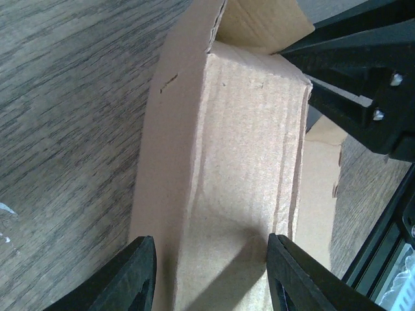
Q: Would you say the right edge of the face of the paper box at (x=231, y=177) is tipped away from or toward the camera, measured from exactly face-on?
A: away
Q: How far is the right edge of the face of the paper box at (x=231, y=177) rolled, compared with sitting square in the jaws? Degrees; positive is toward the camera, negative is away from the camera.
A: -19
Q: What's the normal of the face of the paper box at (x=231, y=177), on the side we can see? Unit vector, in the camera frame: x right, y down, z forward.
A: (0.30, 0.03, -0.95)
